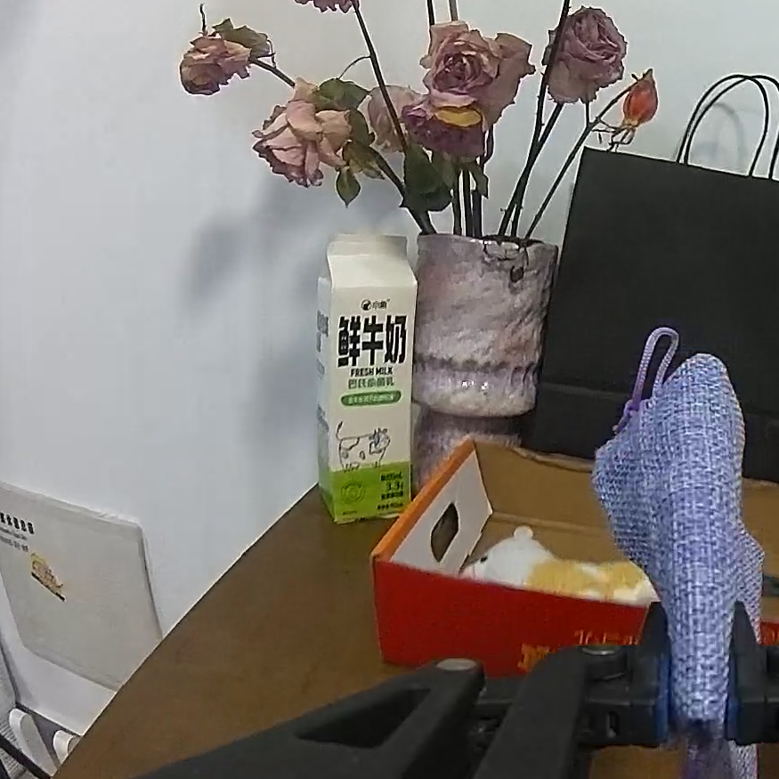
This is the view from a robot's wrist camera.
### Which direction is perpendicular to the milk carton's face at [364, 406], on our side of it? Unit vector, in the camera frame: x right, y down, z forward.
x=0.26, y=0.24, z=-0.93

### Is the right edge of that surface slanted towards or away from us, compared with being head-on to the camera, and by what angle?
away from us by 14°

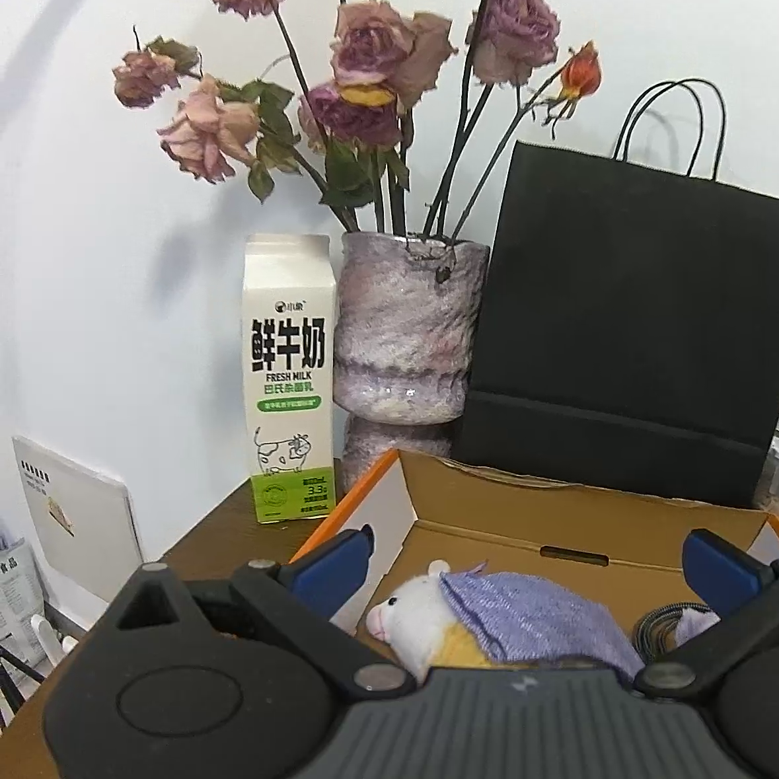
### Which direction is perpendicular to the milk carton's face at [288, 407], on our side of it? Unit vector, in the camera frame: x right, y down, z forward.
x=0.29, y=0.30, z=-0.91

